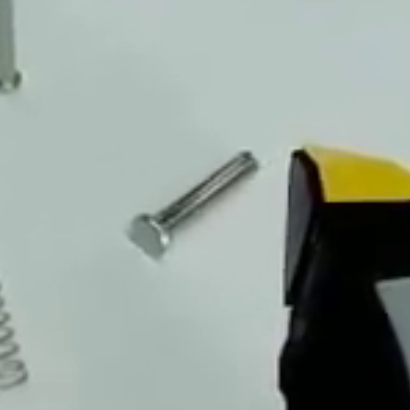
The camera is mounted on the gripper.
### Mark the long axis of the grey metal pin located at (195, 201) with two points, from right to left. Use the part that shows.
(252, 154) and (135, 245)

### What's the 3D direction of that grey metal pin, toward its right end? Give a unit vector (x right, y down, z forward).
(0.64, -0.51, 0.58)

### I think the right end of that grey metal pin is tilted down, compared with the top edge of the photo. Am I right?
no

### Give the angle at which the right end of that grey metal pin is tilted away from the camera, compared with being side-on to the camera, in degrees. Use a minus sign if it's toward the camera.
35

